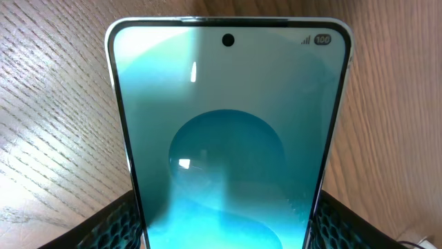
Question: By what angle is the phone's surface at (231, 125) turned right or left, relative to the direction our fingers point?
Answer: 1 degree left

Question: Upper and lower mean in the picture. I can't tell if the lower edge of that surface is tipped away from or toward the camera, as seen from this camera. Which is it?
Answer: Away from the camera

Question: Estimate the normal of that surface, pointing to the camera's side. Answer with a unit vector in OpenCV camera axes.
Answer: x=-0.02, y=0.38, z=-0.93

